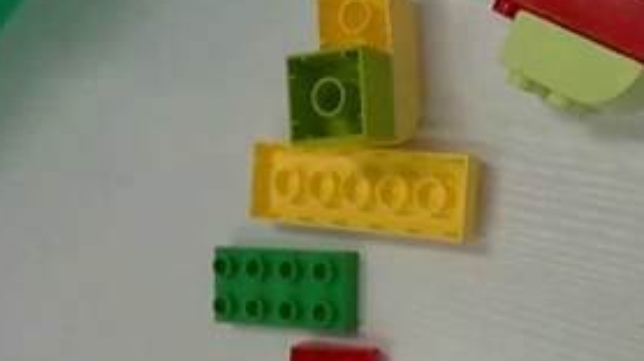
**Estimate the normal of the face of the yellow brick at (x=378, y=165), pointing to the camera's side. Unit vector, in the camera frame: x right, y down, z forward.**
x=-0.61, y=-0.05, z=-0.79

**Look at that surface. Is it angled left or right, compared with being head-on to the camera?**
Left.

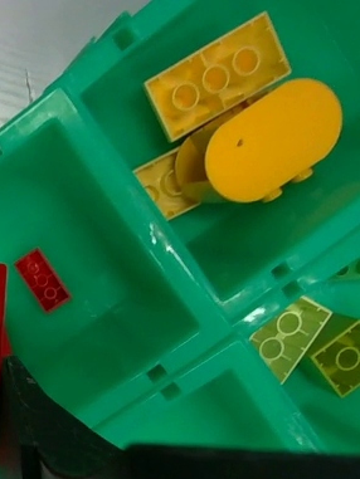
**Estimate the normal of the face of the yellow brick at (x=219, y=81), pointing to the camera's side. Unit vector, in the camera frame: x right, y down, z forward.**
x=0.42, y=0.04, z=-0.91

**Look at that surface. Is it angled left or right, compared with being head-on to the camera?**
Right.

